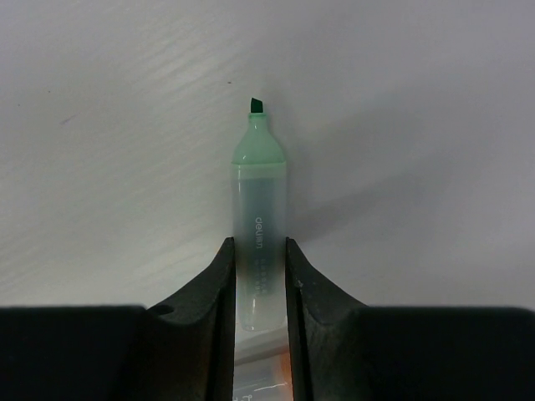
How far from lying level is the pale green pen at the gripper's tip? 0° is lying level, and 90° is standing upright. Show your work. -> Ends: upper (256, 98); lower (262, 330)
Axis, lower to upper (right, down, forward): [-0.02, -0.97, -0.25]
Up: [0.00, 0.26, -0.97]
Result: 0 degrees
